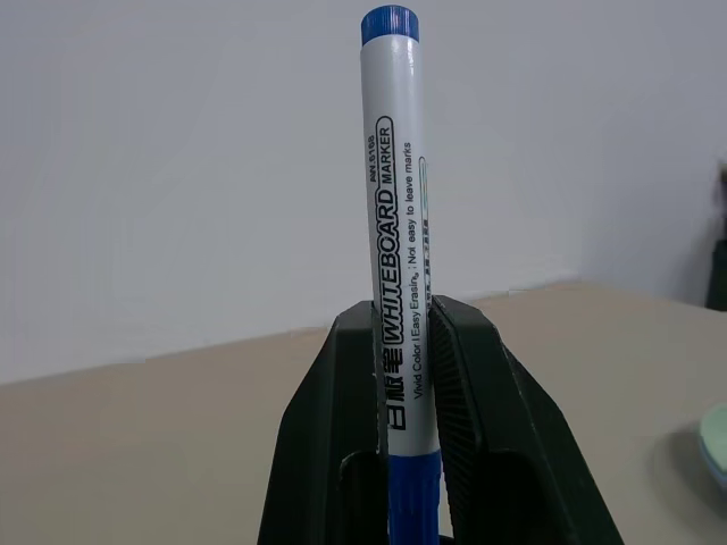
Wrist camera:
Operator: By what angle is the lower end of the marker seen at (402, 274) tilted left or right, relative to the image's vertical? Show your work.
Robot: Ends: lower (418, 544); upper (385, 6)
Result: 4° right
